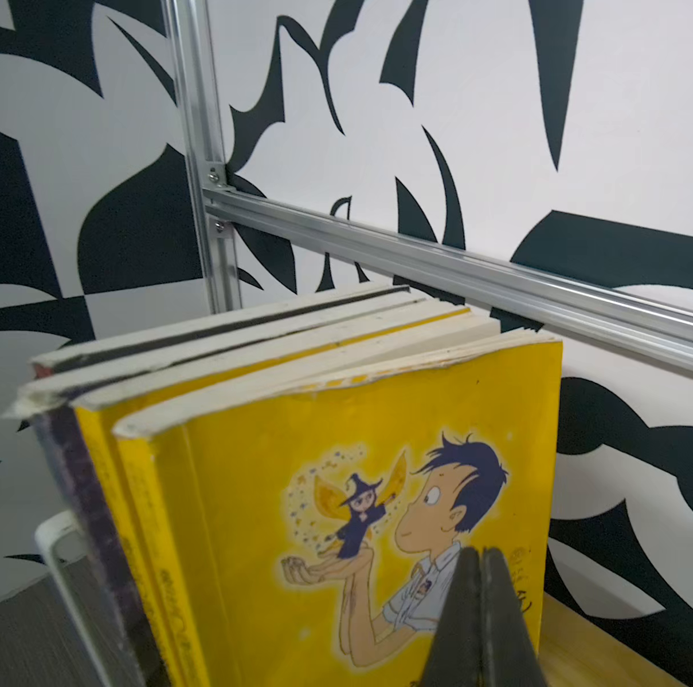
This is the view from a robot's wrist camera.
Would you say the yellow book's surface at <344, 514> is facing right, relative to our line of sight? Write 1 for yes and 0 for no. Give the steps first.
Normal (right, down, forward): [0.28, 0.24, -0.93]
Result: 1
